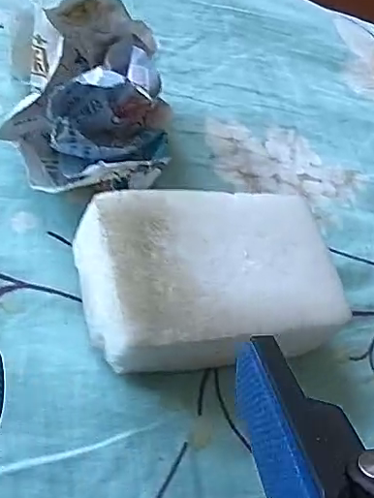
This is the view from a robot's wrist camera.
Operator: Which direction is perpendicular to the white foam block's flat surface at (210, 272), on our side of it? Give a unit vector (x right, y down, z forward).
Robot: (0.38, -0.44, -0.81)
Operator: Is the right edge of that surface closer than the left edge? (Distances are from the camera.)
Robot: No
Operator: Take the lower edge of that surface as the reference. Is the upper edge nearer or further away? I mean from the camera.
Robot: Further away
